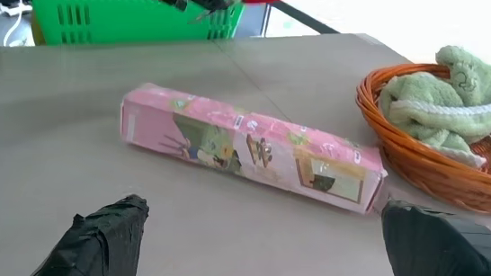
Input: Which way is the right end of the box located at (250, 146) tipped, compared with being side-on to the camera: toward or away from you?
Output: toward me
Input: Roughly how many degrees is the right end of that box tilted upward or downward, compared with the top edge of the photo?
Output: 17° downward
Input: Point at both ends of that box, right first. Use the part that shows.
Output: (381, 187) and (121, 107)
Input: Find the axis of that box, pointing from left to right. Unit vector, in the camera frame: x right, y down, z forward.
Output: (0.95, 0.29, -0.14)
